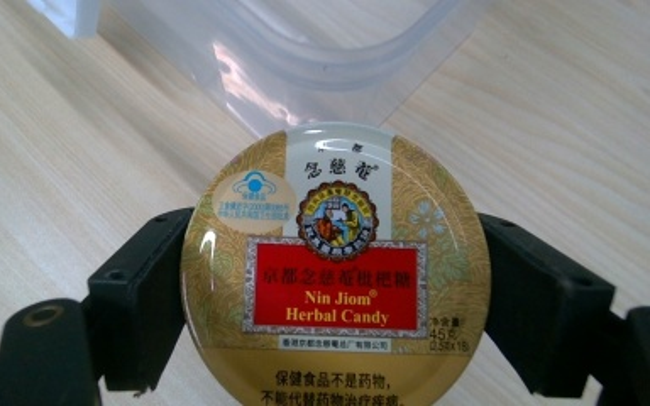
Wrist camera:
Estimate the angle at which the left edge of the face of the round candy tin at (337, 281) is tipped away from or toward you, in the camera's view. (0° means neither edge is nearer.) 7° toward me.
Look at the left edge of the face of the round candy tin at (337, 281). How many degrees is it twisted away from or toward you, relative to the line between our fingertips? 1° away from me.
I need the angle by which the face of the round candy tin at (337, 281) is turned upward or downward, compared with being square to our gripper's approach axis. 25° upward.
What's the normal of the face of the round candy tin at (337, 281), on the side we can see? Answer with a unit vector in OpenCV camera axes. [0.09, -0.14, -0.99]
